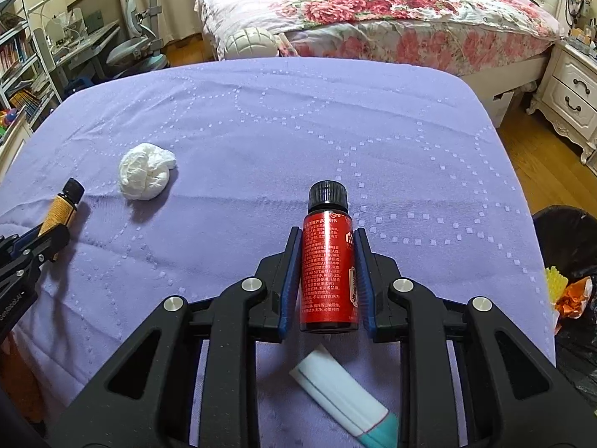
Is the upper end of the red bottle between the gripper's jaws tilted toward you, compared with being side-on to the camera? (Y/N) N
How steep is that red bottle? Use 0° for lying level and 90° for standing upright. 0 degrees
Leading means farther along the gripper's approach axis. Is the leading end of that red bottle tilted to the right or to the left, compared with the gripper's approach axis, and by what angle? right by 1 degree
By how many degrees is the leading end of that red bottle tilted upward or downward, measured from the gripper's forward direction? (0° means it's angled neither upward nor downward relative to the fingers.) up by 35 degrees
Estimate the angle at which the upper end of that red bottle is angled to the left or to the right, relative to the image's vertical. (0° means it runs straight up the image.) right by 1 degree
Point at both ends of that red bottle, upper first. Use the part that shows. (328, 180) and (327, 333)
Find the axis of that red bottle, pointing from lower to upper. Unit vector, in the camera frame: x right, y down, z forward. (0.08, -0.87, 0.48)
